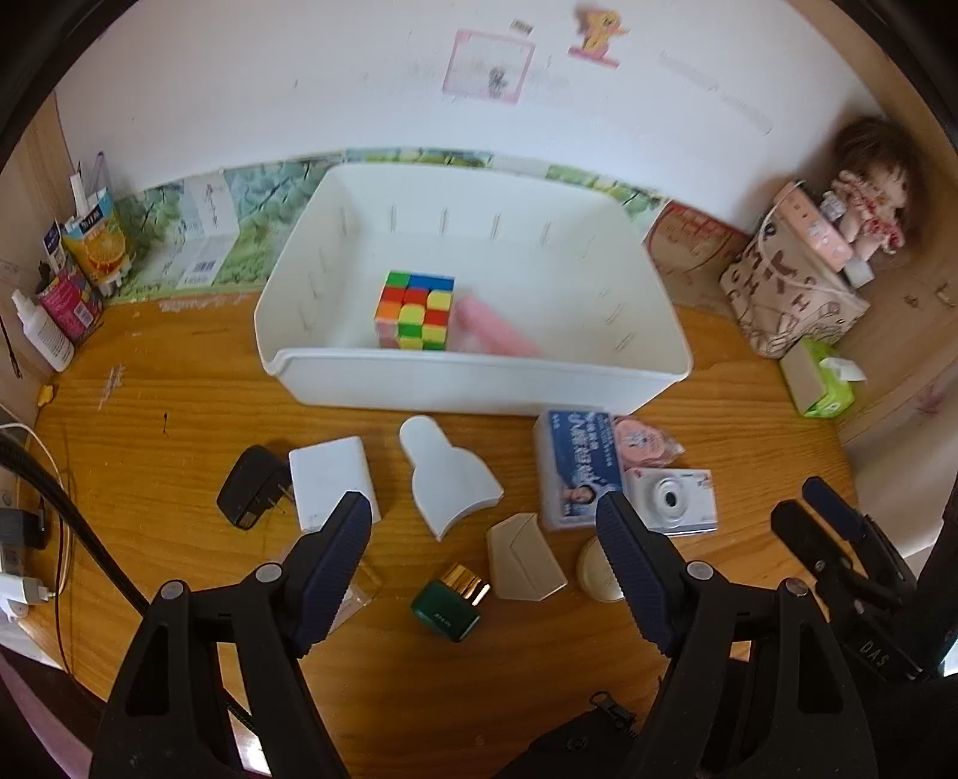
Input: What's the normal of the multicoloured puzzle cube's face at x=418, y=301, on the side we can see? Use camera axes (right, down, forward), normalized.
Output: [0.16, -0.48, -0.86]
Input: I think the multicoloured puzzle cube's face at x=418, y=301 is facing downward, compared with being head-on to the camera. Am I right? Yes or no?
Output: no
